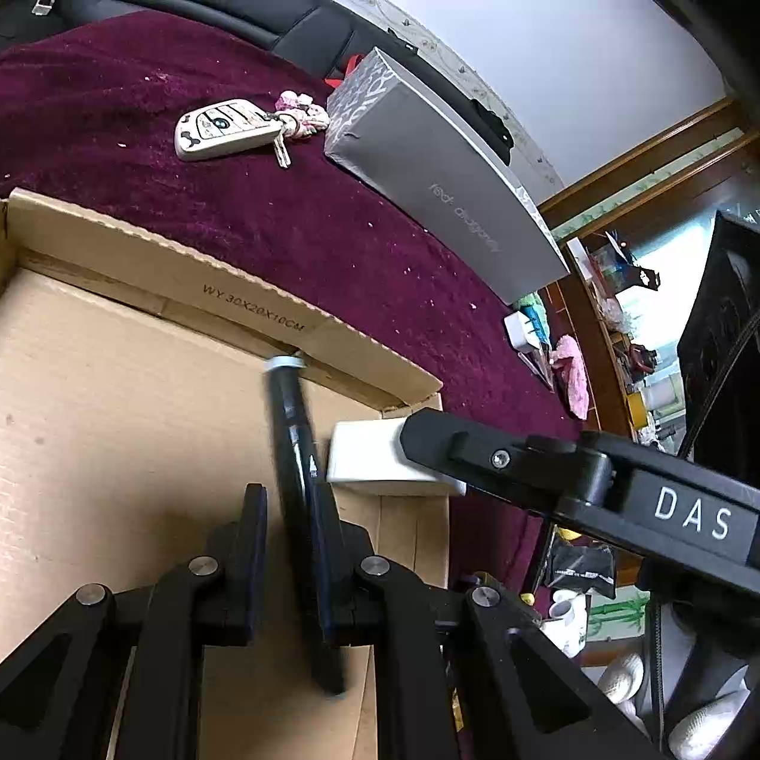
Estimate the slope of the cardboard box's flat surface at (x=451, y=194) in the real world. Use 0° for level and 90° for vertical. 87°
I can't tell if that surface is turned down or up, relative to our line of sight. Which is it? Down
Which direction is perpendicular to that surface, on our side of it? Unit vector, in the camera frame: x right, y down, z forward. [-0.04, 0.89, -0.46]
